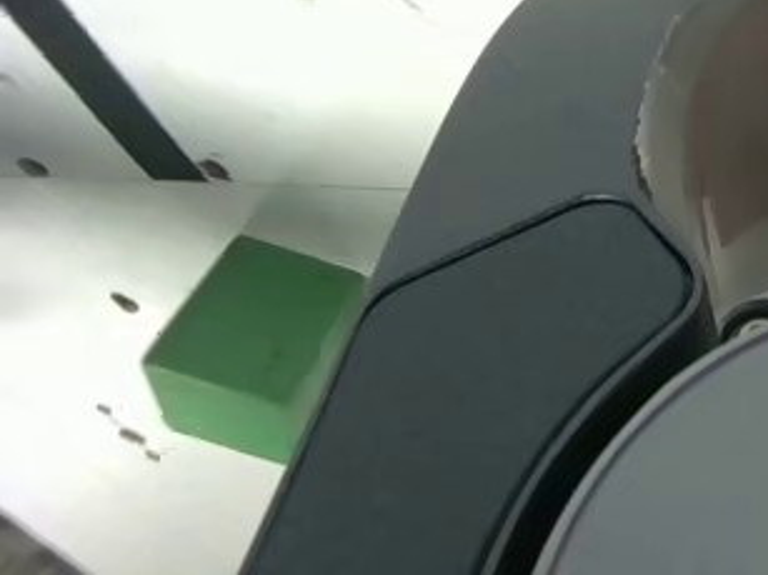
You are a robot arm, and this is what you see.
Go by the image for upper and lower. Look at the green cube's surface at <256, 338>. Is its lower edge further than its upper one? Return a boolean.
false
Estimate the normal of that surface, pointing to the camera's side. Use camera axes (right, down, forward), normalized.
x=-0.06, y=-0.51, z=-0.86
